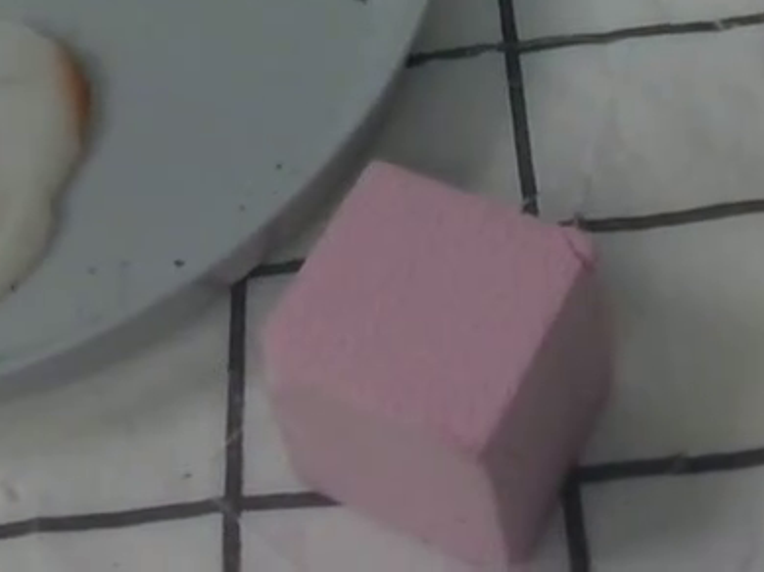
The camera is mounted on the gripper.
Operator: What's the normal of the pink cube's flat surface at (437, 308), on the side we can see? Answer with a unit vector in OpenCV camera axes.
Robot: (-0.20, -0.53, -0.83)
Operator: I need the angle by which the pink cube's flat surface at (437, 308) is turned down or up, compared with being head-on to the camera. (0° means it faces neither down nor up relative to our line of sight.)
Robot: 32 degrees up
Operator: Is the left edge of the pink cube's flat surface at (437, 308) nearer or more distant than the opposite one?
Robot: More distant
